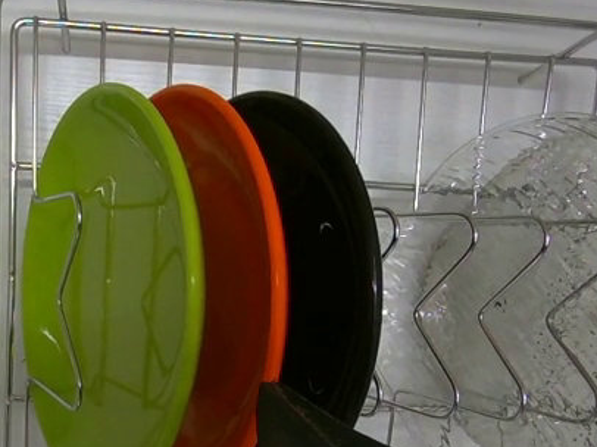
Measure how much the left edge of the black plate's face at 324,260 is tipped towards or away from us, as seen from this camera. 35 deg away
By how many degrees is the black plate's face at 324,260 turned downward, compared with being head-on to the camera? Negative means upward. -5
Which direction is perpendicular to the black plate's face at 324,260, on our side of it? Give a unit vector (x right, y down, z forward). (-0.60, -0.12, -0.79)
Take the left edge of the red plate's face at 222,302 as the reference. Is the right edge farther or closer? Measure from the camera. closer
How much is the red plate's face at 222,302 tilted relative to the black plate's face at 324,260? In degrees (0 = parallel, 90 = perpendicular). 8 deg
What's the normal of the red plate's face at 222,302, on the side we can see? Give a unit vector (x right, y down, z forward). (-0.71, -0.09, -0.70)
